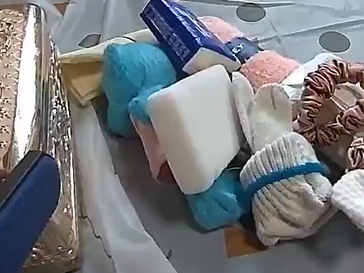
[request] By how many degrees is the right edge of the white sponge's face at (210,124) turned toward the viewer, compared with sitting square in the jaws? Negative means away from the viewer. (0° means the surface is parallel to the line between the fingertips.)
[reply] -60
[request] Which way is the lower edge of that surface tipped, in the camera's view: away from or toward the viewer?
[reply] toward the viewer
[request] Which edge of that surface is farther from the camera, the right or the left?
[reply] the right edge
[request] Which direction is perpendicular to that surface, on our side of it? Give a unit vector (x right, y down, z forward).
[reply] x=0.82, y=-0.27, z=-0.50
